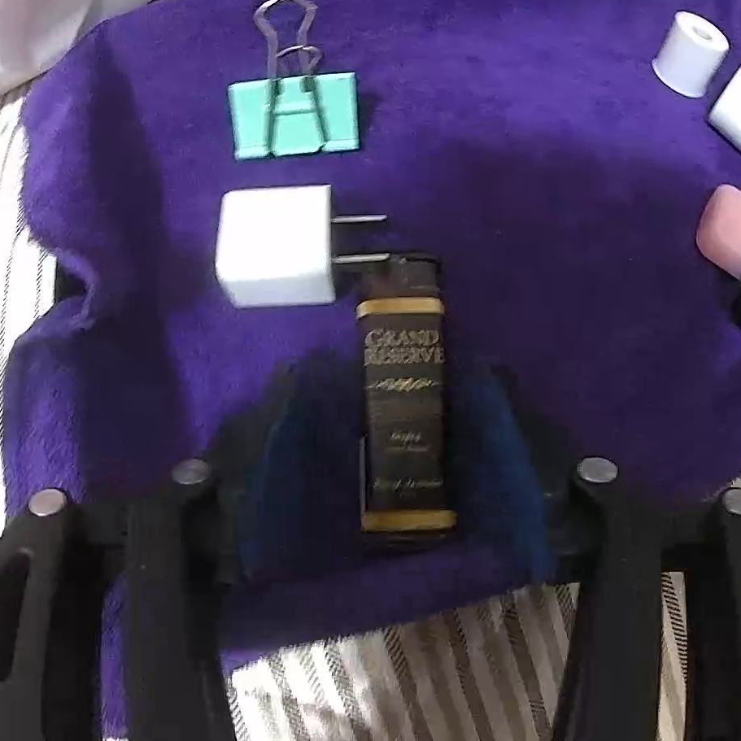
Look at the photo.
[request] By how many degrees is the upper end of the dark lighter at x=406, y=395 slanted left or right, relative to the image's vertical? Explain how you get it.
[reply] Ends: upper x=400, y=254; lower x=412, y=535
Result: 2° left.
